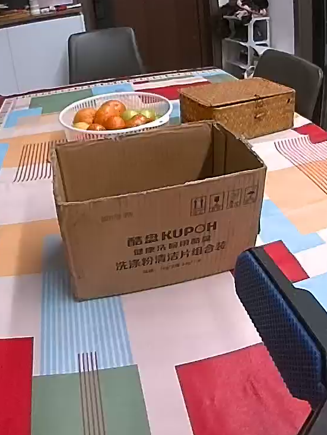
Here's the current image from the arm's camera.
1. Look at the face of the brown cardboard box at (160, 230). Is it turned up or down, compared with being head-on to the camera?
Down.
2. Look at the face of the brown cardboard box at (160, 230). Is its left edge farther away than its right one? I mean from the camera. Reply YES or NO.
NO
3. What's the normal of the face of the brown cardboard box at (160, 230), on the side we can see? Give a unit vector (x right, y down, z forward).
x=0.26, y=0.59, z=-0.76
